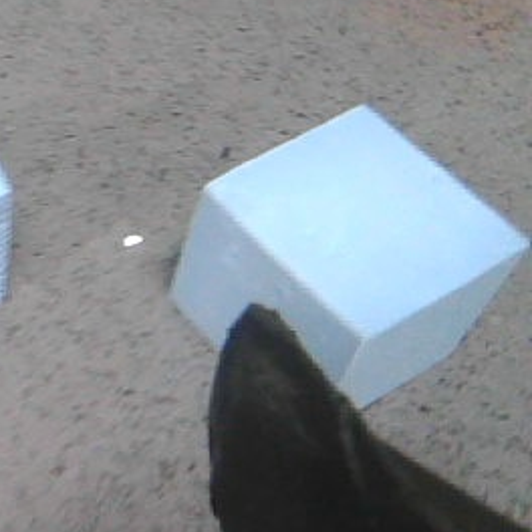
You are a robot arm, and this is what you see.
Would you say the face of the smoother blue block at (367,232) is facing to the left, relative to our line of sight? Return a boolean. false
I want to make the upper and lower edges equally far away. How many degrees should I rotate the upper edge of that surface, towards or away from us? turn it towards us by 39 degrees
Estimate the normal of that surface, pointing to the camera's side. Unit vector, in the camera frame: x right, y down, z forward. [0.23, -0.58, -0.78]
